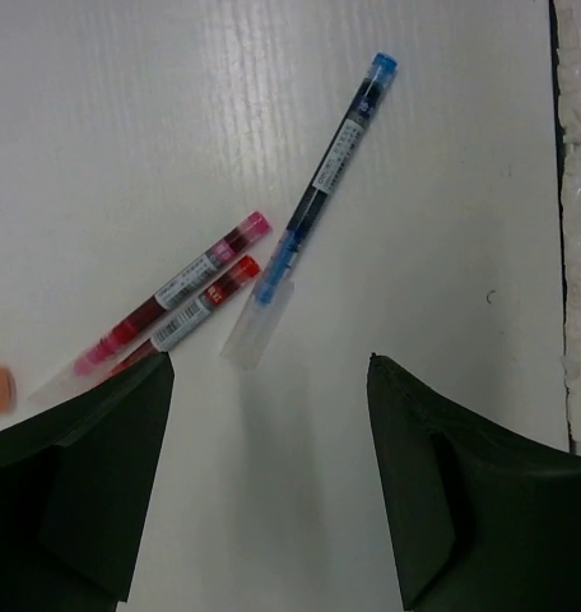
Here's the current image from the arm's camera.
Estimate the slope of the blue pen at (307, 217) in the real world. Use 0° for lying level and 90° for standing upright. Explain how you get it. Ends: upper (387, 55); lower (234, 363)
Axis, lower to upper (right, down, forward): [0.44, -0.87, -0.23]
Up: [-0.08, 0.18, -0.98]
Result: 2°
